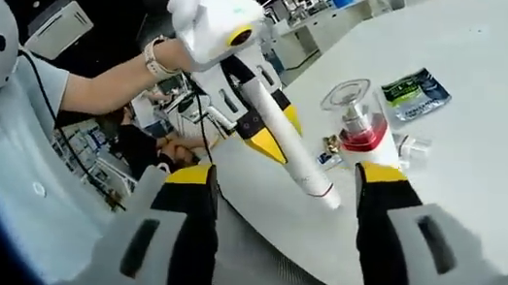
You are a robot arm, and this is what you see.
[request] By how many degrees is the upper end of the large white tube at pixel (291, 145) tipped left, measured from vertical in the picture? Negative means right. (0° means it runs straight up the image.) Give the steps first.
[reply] Ends: upper (252, 79); lower (332, 210)
Result: 32
